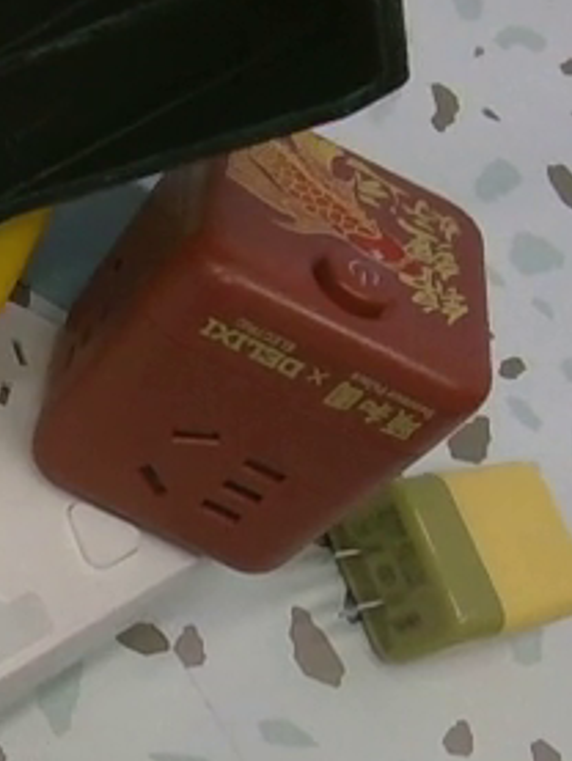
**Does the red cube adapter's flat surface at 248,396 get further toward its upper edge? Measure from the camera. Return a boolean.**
False

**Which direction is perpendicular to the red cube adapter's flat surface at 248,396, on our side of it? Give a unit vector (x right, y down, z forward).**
[-0.02, 0.61, -0.79]

